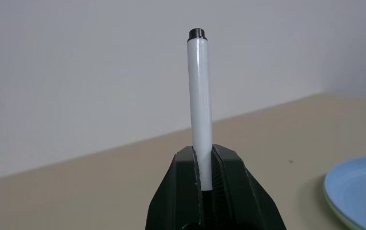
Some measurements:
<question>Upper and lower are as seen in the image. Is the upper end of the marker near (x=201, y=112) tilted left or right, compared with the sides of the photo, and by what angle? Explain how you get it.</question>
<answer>Ends: upper (x=196, y=28); lower (x=205, y=190)
Result: 3° left</answer>
